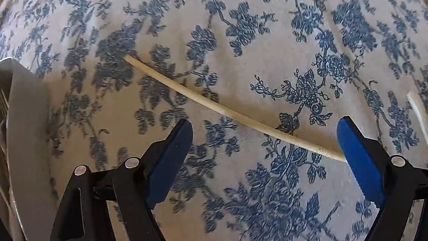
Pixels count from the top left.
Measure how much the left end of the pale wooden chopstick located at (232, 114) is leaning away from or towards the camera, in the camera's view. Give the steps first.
Ends: left (124, 56); right (346, 159)
Axis, right to left (right, down, forward): (-0.89, -0.43, 0.17)
Result: 9° away from the camera
